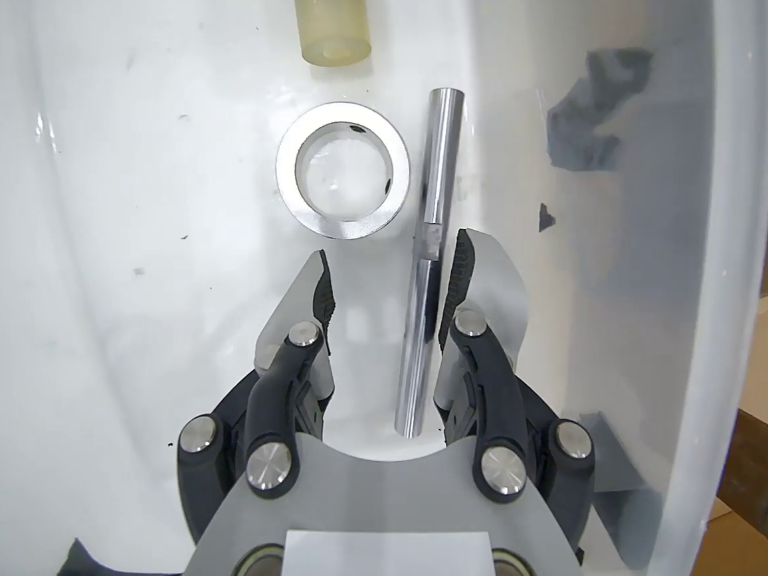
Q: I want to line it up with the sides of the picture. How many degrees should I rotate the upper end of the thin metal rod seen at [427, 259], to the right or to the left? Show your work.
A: Ends: upper [447, 88]; lower [404, 437]
Result: turn it 7° to the left
